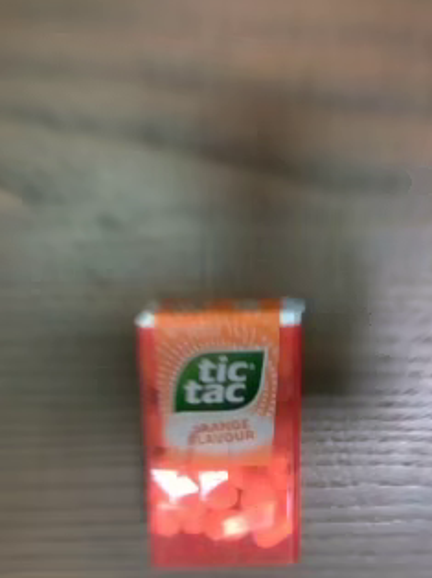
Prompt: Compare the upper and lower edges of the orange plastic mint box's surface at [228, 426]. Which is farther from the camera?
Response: Lower.

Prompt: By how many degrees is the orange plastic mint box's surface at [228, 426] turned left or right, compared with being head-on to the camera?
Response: 2° right.

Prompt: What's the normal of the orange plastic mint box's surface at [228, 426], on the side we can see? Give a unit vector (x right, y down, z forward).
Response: (0.01, 0.22, -0.97)

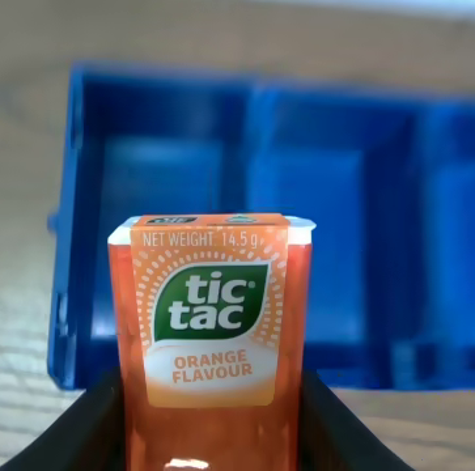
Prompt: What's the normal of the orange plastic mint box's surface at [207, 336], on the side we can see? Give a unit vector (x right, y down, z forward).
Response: (0.09, 0.04, -1.00)

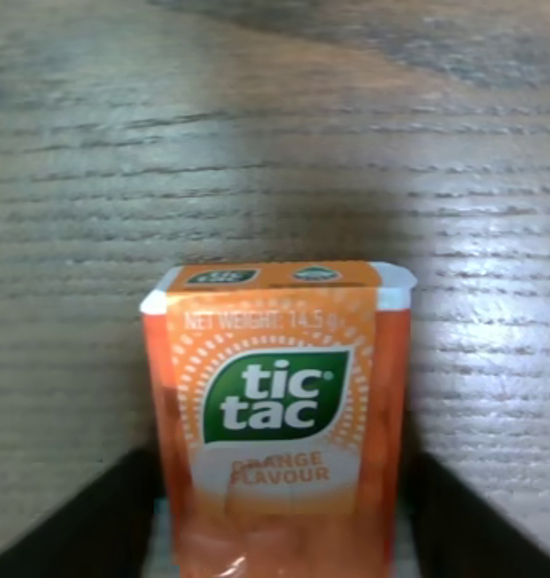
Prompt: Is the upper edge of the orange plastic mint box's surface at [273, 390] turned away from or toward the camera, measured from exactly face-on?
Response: Toward.

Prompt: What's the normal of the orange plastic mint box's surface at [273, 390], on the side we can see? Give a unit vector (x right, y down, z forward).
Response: (-0.03, 0.23, -0.97)

